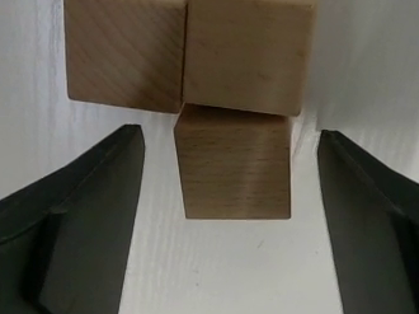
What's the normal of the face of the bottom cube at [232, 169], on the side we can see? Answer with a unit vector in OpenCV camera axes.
[-0.14, 0.54, -0.83]

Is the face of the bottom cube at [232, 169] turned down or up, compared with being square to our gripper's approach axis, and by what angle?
up by 26°

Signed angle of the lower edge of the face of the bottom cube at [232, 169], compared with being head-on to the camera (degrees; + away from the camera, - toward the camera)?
34

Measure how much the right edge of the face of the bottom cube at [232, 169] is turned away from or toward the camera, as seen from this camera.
toward by 7°

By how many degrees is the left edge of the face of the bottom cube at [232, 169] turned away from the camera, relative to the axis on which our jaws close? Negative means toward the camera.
6

